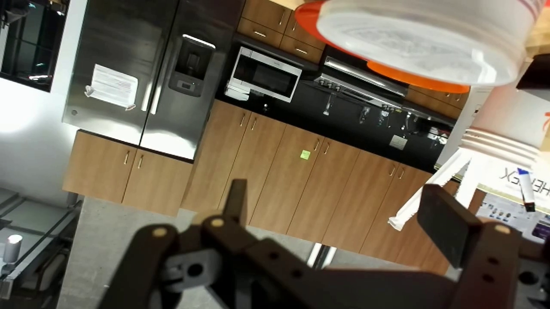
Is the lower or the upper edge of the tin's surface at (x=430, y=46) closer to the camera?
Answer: upper
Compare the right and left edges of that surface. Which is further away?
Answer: left
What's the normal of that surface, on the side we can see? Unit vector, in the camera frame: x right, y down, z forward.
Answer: [-0.36, 0.91, 0.19]
